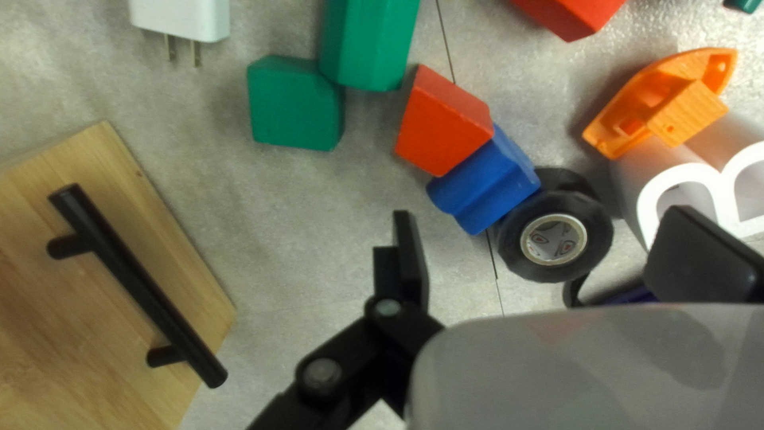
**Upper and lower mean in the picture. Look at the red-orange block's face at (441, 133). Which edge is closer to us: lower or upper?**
upper

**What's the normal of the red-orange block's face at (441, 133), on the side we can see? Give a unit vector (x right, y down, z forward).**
x=-0.14, y=0.57, z=-0.81

